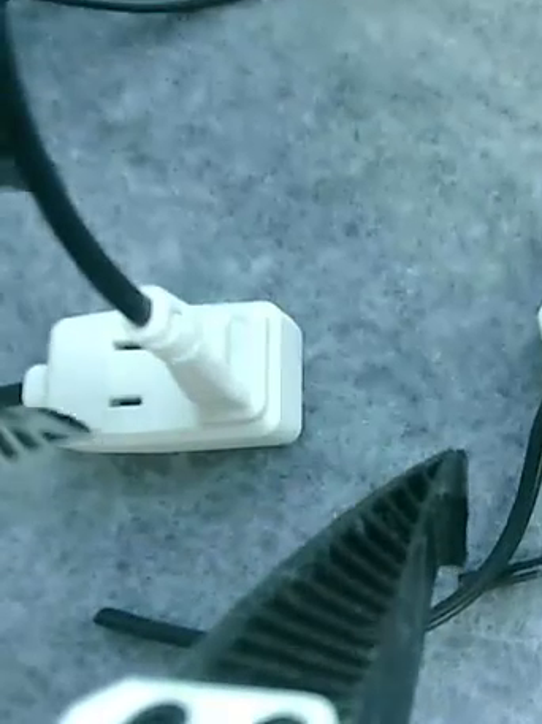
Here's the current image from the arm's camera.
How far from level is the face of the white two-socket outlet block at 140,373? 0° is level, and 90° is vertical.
3 degrees
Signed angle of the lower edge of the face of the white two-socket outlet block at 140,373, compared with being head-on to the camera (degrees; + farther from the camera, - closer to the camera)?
-12
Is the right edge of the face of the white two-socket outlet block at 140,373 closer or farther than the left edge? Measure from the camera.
closer
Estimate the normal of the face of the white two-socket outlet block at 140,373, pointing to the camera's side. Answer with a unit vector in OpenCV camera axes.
x=-0.35, y=-0.19, z=-0.92
